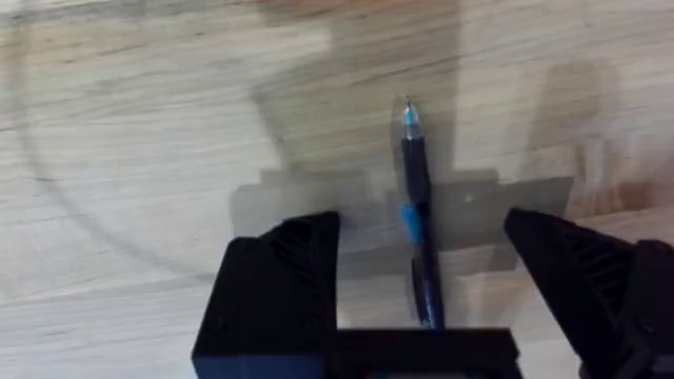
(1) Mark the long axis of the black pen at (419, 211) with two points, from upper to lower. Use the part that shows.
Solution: (410, 98) and (430, 329)
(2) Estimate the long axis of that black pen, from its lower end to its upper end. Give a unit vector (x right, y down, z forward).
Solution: x=-0.16, y=-0.90, z=-0.39
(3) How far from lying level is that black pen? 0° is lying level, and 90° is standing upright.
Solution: 0°
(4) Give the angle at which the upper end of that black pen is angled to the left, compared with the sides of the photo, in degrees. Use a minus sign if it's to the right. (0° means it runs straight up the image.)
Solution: 5
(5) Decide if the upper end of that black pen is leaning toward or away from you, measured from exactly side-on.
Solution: Toward
